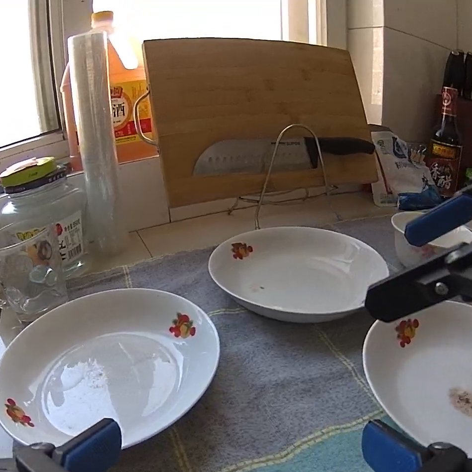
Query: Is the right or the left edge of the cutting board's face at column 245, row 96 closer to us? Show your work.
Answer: Normal (right, down, forward): x=0.37, y=-0.04, z=-0.93
Result: the left edge
